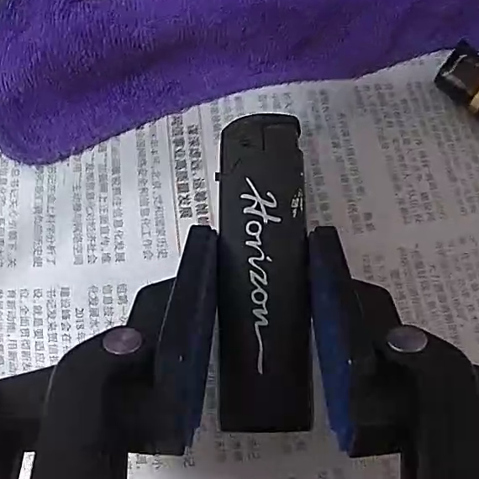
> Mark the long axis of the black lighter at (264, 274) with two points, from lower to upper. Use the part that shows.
(266, 432) and (262, 114)
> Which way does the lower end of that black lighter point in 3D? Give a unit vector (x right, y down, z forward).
x=0.00, y=0.97, z=-0.26
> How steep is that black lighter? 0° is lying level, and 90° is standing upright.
4 degrees
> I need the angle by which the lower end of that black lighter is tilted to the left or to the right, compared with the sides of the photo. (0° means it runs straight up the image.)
1 degree to the right
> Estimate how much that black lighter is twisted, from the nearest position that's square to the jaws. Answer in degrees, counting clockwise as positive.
-1
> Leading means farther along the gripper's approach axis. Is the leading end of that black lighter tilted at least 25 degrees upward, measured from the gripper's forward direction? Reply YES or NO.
YES
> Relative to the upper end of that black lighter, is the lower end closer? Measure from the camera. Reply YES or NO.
YES
